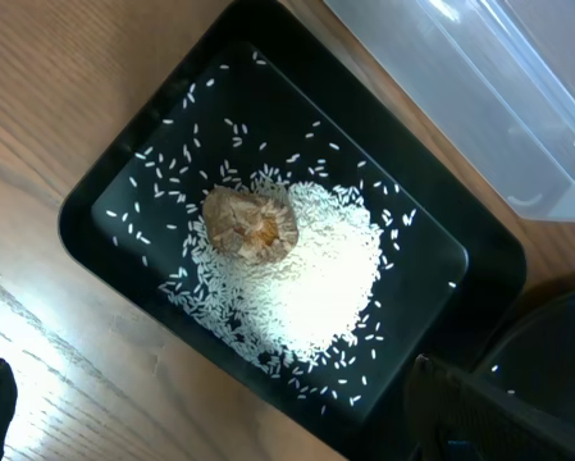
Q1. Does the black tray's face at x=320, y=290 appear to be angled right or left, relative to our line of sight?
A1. Right

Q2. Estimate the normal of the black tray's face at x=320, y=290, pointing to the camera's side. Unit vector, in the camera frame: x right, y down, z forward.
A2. [0.39, 0.04, -0.92]

